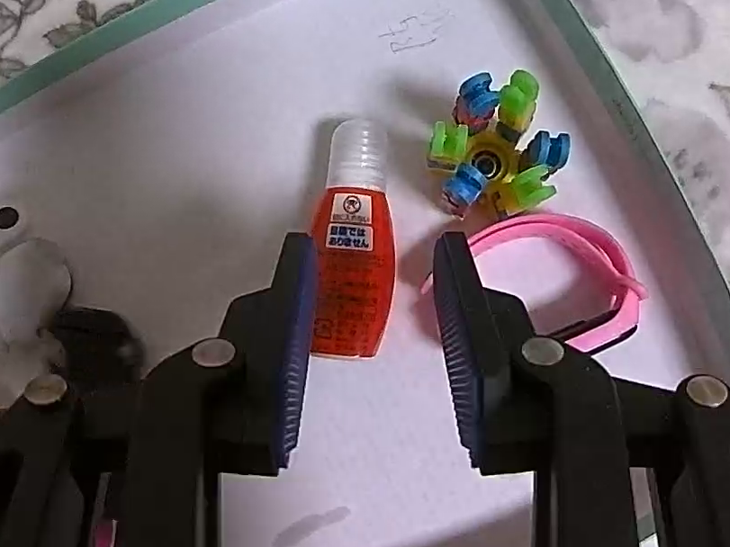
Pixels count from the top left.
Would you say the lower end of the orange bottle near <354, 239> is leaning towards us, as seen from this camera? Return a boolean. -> True
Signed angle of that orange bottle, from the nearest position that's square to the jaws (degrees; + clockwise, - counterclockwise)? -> 1
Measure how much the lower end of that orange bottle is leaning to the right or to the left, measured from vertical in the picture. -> 1° to the left
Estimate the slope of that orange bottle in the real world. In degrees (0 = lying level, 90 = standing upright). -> 3°
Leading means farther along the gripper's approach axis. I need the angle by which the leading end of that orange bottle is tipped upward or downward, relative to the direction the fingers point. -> 51° upward
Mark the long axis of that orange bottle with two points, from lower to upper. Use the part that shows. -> <352, 359> and <357, 119>
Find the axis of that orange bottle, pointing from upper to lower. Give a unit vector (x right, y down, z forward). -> [-0.01, 0.99, -0.13]
